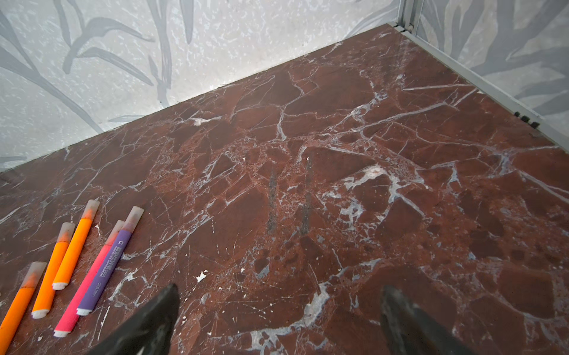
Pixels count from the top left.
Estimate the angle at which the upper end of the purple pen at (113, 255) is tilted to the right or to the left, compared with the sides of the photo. 28 deg to the right
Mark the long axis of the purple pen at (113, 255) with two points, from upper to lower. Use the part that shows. (139, 207) and (81, 315)
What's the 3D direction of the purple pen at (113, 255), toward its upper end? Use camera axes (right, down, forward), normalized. [0.11, -0.82, 0.56]
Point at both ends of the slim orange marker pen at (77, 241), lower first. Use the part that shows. (57, 290) and (95, 200)
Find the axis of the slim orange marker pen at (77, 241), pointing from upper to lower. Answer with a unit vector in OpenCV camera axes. [0.21, 0.76, -0.62]
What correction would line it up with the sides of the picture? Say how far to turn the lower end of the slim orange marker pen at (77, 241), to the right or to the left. Turn it 23 deg to the right
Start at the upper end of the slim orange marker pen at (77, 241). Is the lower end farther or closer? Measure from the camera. Closer
